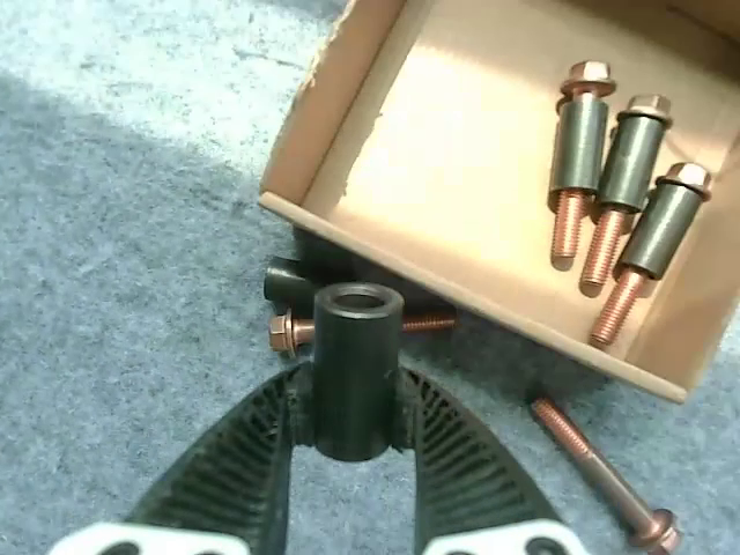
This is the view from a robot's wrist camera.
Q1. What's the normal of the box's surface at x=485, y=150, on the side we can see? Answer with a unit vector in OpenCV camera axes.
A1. [-0.06, -0.03, -1.00]

